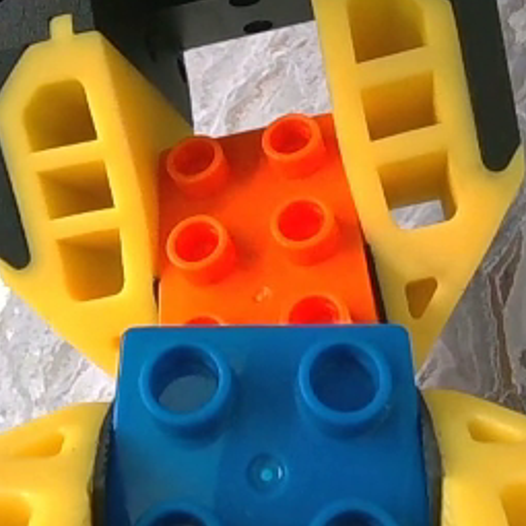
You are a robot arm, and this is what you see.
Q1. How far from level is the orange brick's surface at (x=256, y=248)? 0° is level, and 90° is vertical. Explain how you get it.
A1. Normal (right, down, forward): [-0.22, -0.47, -0.86]
Up: [-0.39, -0.46, -0.80]
Result: 10 deg

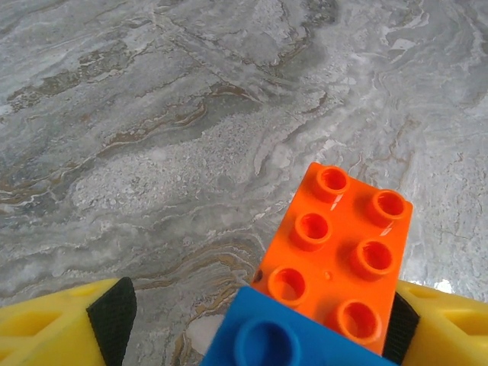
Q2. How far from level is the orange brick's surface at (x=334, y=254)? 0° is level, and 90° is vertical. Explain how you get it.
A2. Normal (right, down, forward): [0.08, -0.58, -0.81]
Up: [0.07, -0.57, -0.82]
Result: 1 deg

